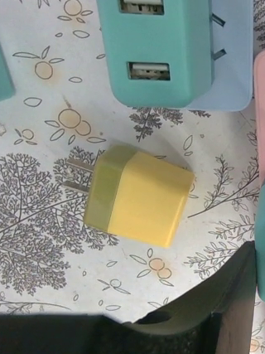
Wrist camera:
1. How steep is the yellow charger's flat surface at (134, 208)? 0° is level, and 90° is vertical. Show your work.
Normal (right, down, forward): [-0.28, 0.39, -0.87]
Up: [-0.33, 0.37, -0.87]
Result: 3 deg
